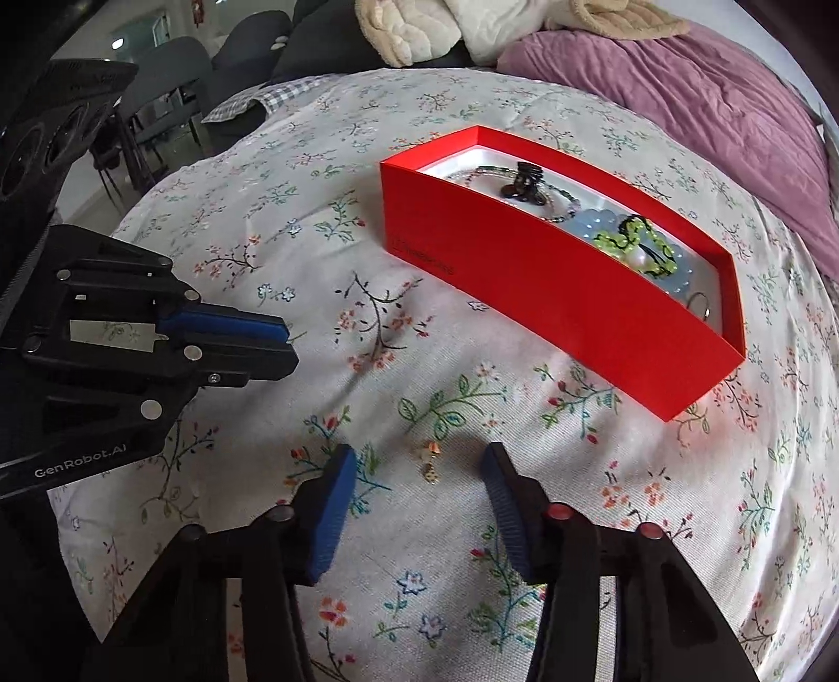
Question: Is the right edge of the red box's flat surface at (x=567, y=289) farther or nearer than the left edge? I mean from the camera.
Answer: nearer

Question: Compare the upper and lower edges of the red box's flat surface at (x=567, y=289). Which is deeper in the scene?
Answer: lower

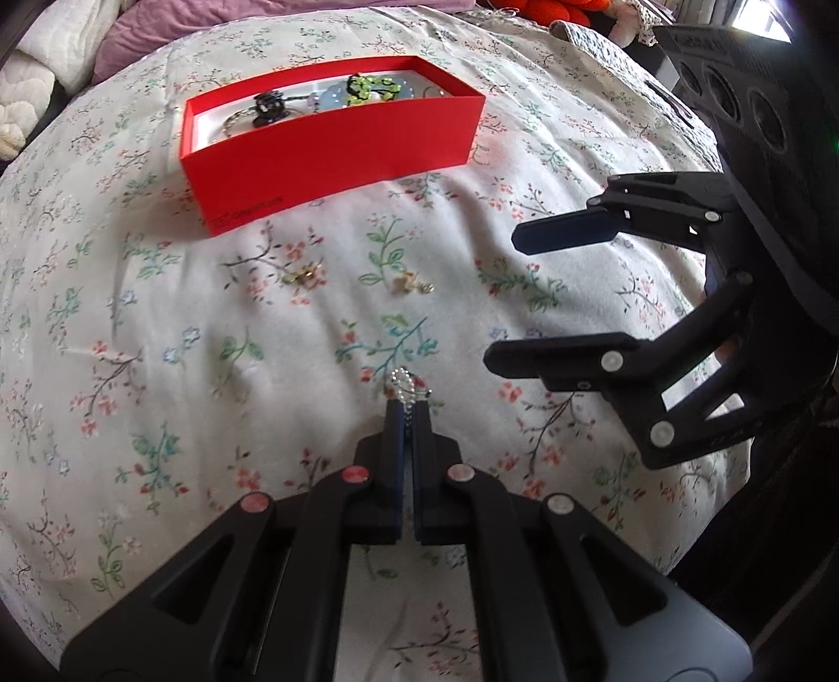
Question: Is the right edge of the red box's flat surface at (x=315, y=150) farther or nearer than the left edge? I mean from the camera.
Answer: farther

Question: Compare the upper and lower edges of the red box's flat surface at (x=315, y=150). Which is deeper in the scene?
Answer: lower

